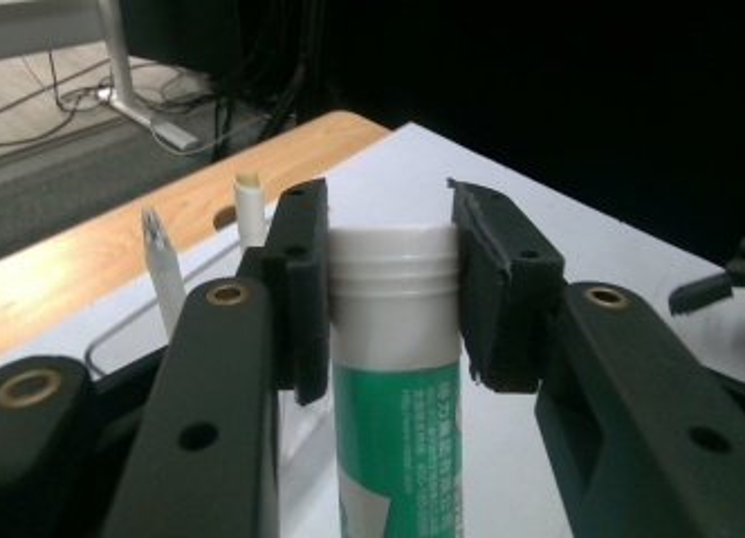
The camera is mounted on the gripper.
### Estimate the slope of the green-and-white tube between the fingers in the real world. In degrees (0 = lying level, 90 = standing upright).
52 deg

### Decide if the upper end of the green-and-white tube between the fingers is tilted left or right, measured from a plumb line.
Left

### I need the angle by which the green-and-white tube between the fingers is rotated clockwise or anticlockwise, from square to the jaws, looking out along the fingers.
3 deg anticlockwise

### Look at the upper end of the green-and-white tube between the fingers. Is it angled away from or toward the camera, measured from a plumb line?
Away

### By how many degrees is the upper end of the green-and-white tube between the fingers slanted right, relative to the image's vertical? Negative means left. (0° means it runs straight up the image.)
-3

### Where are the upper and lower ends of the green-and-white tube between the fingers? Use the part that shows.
(390, 226) and (405, 537)

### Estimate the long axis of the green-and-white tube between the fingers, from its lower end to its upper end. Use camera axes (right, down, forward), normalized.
[-0.05, -1.00, -0.06]

